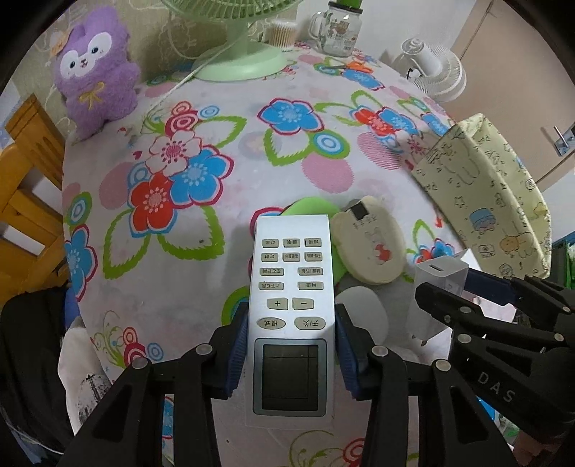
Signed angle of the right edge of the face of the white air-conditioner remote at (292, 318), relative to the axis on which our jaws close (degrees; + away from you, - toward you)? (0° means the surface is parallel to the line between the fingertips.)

-4

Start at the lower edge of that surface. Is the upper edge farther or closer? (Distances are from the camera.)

farther

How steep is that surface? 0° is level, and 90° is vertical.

13 degrees

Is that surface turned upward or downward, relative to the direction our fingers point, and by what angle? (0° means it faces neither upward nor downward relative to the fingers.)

42 degrees up

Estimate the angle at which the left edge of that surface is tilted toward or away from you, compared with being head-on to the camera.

3 degrees away

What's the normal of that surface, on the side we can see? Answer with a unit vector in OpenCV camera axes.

x=-0.07, y=-0.51, z=-0.86

